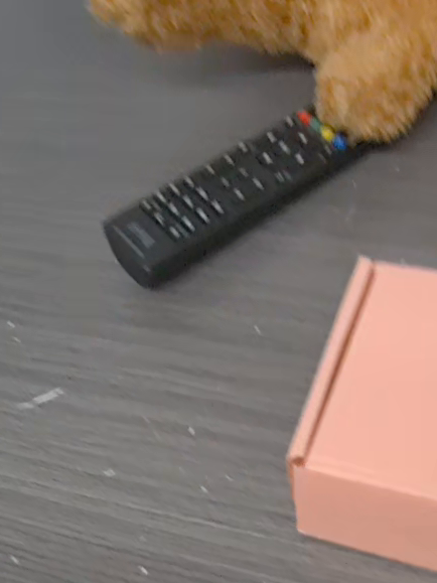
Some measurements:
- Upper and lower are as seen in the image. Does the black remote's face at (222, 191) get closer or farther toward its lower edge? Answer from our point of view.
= closer
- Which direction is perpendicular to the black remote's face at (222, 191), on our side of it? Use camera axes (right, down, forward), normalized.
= x=-0.10, y=-0.75, z=-0.65
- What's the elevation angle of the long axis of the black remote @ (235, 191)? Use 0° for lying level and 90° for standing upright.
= 4°
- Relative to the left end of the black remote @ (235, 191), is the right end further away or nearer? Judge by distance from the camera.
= further away
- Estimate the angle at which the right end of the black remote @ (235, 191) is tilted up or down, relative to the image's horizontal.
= 32° up
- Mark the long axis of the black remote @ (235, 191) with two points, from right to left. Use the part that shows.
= (362, 111) and (118, 264)
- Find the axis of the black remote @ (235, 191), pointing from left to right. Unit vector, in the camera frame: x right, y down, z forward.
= x=0.79, y=-0.46, z=0.41
